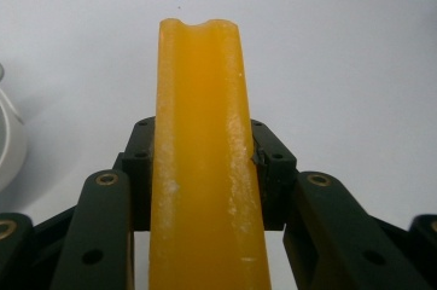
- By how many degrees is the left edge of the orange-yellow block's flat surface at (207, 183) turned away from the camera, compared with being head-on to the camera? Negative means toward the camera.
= -7
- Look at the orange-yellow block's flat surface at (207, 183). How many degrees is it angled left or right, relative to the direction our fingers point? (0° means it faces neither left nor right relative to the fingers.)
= right by 2 degrees
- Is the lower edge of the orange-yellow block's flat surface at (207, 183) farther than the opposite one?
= no
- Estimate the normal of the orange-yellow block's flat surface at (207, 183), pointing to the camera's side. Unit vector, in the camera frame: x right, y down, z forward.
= x=0.15, y=-0.41, z=-0.90
